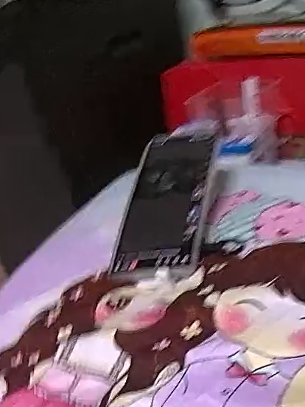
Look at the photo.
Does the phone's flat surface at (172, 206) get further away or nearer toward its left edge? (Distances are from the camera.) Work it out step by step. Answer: Normal (right, down, forward): x=-0.35, y=-0.63, z=-0.69
Result: Further away.
